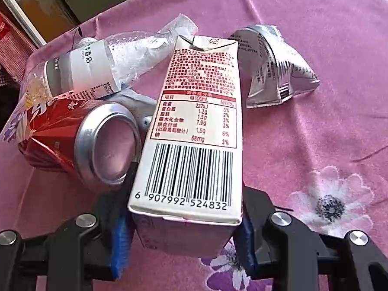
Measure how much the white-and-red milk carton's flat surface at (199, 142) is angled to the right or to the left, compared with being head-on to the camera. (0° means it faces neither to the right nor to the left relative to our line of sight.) 7 deg right
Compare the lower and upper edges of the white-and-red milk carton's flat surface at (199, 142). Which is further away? upper
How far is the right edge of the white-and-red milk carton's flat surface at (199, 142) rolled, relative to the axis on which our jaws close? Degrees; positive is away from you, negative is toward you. 2
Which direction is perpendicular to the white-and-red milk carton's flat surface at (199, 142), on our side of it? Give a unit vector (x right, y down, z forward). [0.08, -0.59, -0.81]
